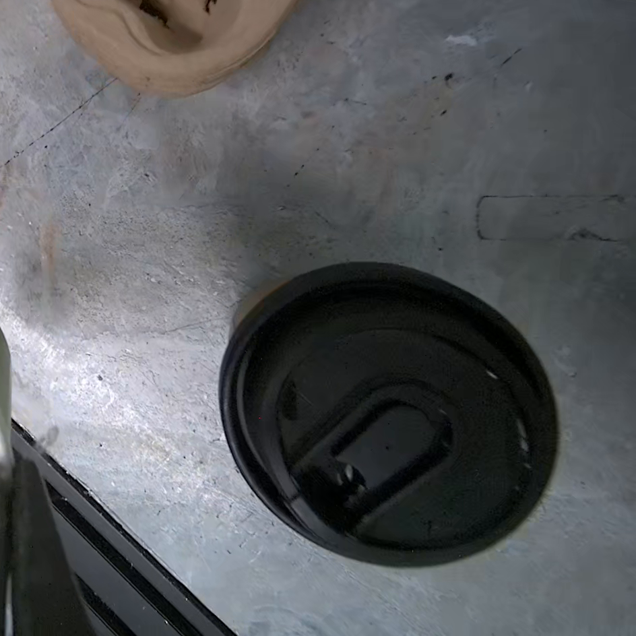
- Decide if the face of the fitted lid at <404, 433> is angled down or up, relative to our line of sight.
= Down
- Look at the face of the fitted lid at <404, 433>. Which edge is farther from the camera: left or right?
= Right
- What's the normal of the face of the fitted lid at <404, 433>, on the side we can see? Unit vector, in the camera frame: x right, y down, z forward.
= x=0.25, y=0.20, z=-0.95
